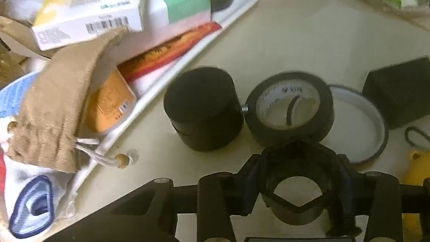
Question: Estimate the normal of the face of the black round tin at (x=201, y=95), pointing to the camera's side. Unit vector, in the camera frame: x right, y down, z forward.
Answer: (-0.24, -0.55, -0.80)

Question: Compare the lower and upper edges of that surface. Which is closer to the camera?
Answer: The lower edge.

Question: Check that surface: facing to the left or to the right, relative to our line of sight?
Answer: To the left.

